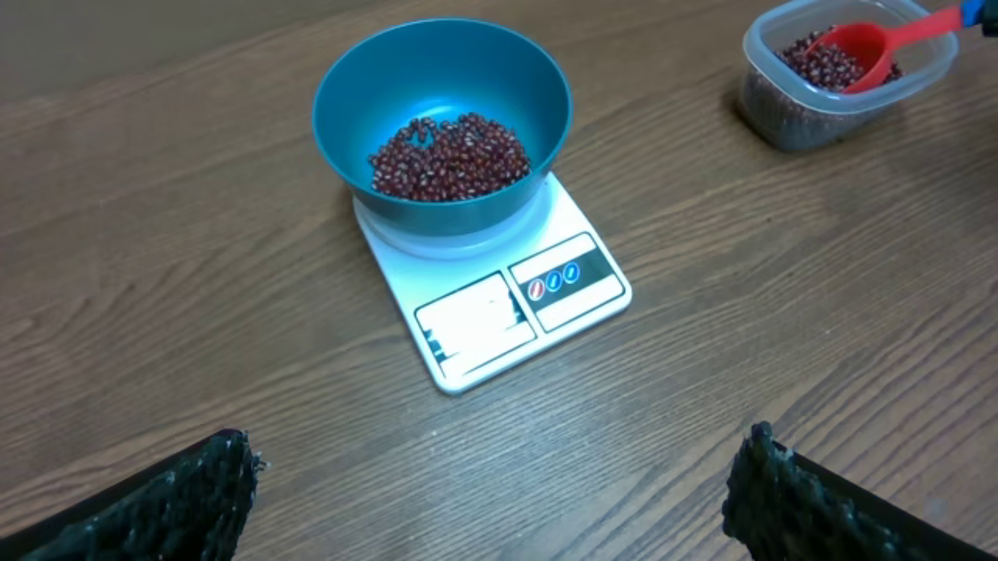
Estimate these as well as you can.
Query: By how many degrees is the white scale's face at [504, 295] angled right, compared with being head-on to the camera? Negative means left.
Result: 4
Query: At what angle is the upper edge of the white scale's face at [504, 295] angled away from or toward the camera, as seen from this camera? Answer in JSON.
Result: {"direction": "away", "degrees": 21}
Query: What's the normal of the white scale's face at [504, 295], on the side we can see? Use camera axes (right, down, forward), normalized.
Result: (0.05, -0.38, -0.92)
